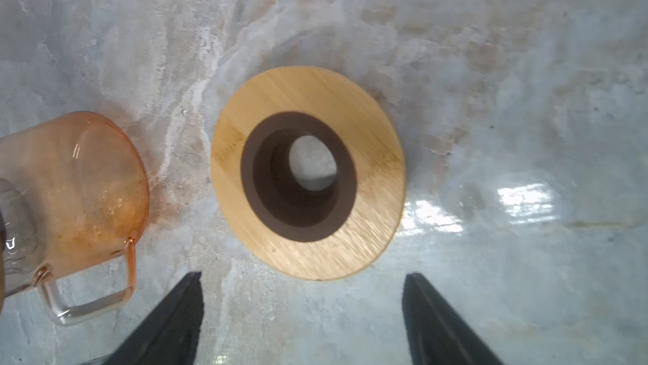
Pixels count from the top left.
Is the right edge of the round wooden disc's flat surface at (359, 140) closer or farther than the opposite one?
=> closer
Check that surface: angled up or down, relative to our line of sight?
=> down
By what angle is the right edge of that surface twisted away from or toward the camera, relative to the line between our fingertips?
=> 23° toward
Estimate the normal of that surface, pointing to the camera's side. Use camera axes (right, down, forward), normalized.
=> [-0.32, 0.33, -0.89]
